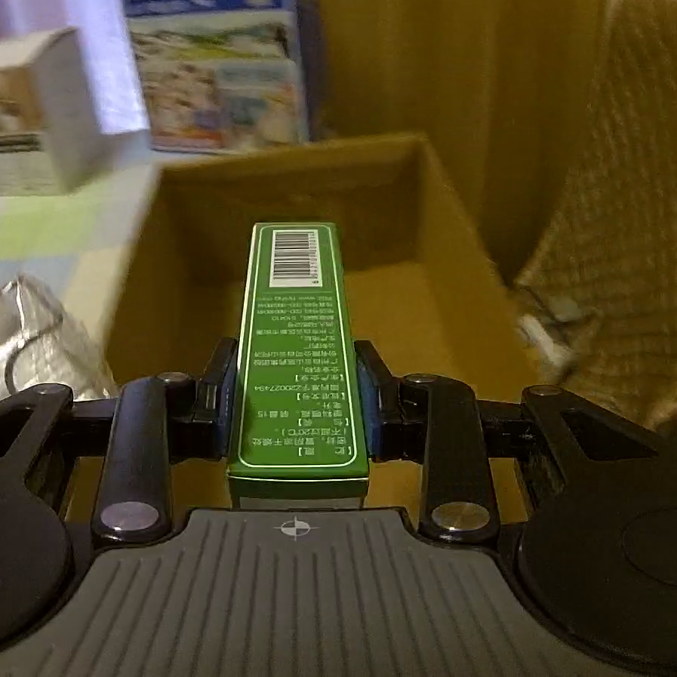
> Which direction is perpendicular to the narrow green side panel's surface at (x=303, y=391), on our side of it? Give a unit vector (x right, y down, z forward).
[0.00, -0.71, -0.71]
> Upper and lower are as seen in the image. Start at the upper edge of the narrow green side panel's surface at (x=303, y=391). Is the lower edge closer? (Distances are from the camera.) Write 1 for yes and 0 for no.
1
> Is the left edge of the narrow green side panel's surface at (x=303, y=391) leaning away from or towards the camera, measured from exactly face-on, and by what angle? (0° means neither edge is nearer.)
away by 3°
